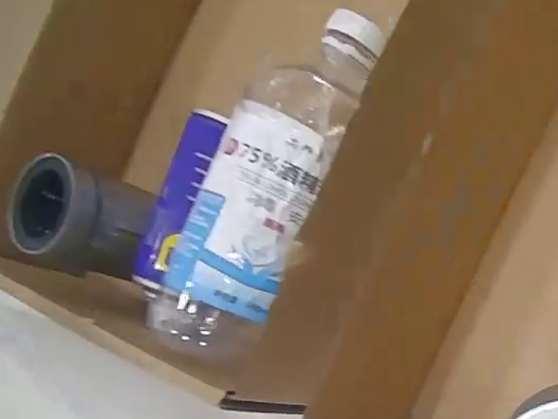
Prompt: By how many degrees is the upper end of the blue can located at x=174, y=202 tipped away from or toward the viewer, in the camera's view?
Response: 2 deg away from the viewer

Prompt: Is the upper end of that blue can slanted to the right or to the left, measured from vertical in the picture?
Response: To the right

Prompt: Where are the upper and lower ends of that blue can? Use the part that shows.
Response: x=212, y=111 and x=140, y=294

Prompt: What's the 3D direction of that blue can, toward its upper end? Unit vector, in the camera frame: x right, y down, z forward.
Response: (0.40, -0.91, 0.08)

